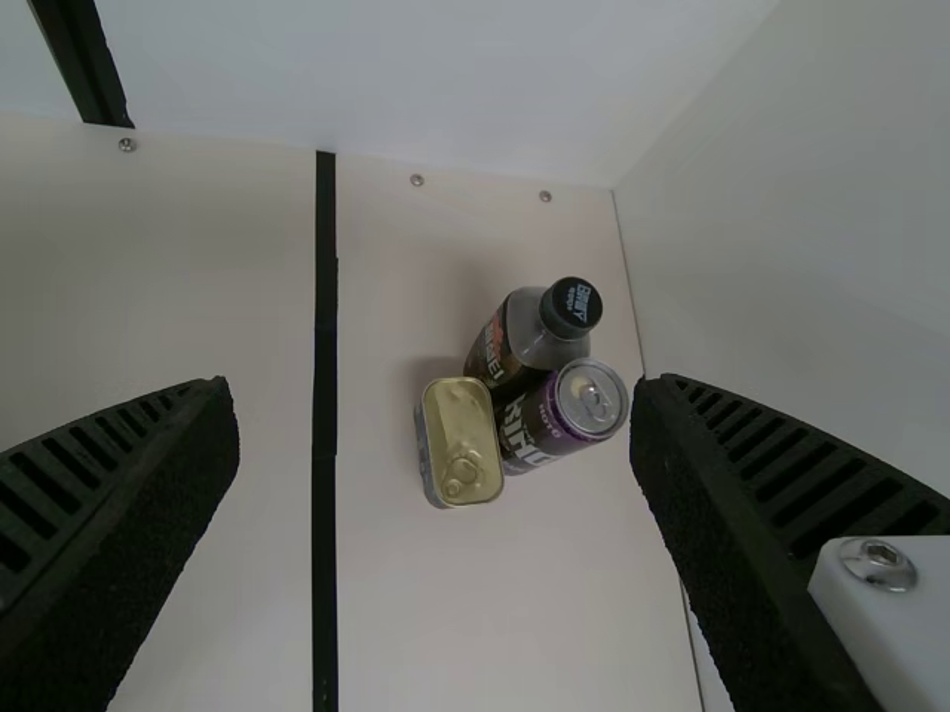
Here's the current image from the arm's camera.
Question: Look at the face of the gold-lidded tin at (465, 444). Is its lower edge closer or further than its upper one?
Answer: closer

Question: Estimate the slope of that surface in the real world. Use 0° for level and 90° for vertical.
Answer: 5°

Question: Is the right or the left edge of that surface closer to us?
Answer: left

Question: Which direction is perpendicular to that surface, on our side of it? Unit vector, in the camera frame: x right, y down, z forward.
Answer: (0.23, -0.30, -0.92)

